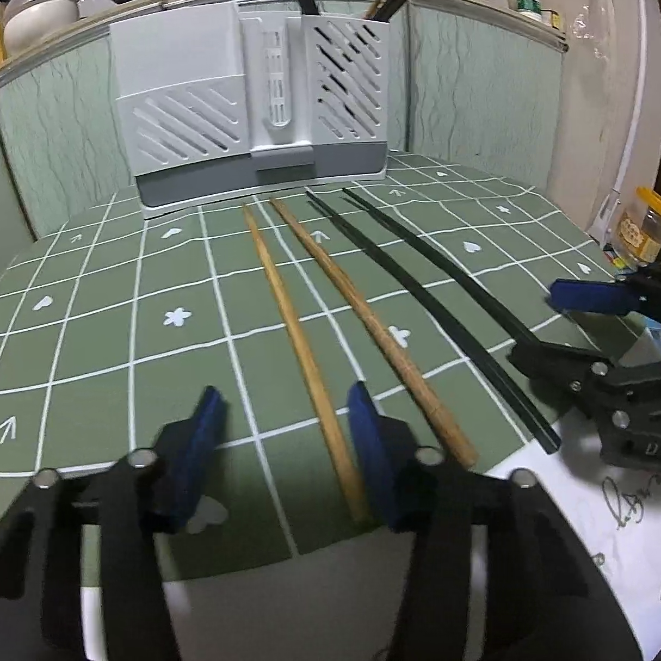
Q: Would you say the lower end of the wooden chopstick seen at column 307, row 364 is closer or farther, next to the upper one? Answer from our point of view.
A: closer
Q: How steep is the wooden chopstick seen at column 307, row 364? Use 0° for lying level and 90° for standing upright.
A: 1 degree
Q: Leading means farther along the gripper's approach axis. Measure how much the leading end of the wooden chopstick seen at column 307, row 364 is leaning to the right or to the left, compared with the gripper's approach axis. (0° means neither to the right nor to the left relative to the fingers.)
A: 15 degrees left
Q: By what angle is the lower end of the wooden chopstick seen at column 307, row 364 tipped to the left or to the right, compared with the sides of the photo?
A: 21 degrees right
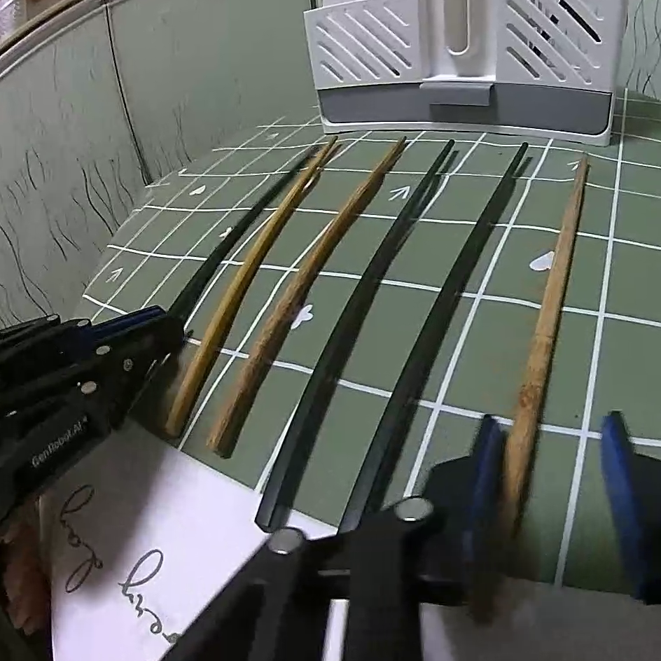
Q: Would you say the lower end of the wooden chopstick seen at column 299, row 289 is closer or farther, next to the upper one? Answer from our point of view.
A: closer
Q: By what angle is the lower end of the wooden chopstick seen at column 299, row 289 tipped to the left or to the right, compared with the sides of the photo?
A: 31 degrees left
